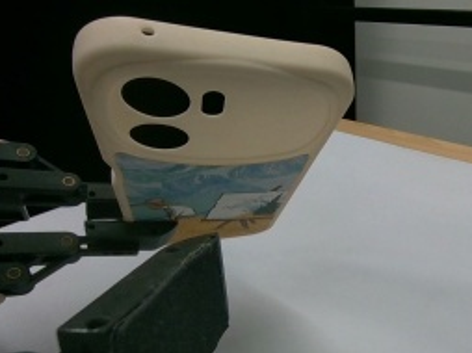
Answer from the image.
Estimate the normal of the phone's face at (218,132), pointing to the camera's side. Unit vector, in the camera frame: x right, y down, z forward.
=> [0.09, 0.88, -0.47]
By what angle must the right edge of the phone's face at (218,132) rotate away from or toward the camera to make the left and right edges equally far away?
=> turn it 6° toward the camera
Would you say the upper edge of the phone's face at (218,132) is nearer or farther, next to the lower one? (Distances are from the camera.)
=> nearer
